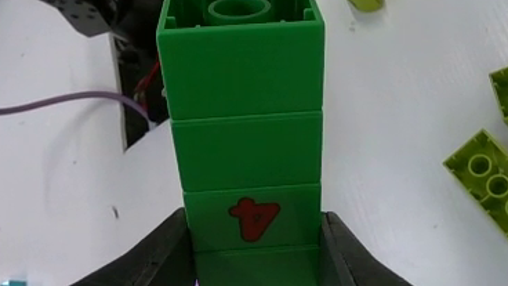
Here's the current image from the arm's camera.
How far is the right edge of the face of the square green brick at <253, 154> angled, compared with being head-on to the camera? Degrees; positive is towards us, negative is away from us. -3
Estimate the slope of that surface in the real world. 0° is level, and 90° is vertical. 65 degrees
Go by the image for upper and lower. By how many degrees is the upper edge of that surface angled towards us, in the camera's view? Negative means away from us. 36
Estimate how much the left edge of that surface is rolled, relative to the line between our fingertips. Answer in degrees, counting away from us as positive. -5
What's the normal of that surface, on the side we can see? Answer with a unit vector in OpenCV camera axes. (0.05, 0.57, -0.82)
